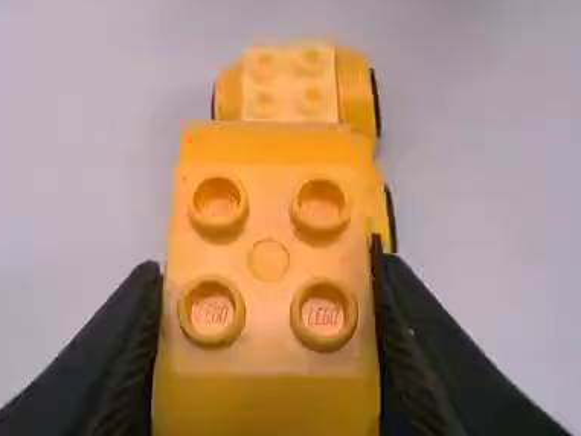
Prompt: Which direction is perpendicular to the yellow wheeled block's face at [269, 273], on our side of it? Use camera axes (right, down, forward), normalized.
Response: x=-0.01, y=-0.33, z=-0.94

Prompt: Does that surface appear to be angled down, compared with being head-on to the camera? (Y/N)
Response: N

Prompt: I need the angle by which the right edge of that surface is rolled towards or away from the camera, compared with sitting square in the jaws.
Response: 2° towards the camera

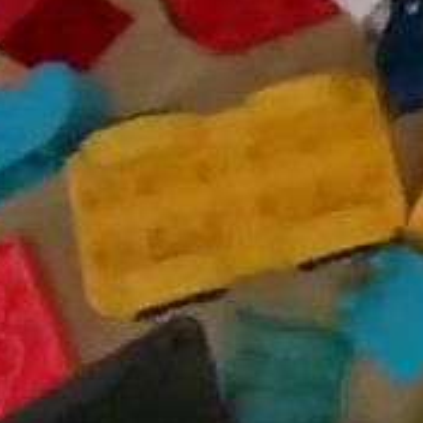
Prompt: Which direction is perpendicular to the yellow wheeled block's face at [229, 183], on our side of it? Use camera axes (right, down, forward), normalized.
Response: x=-0.23, y=-0.02, z=-0.97

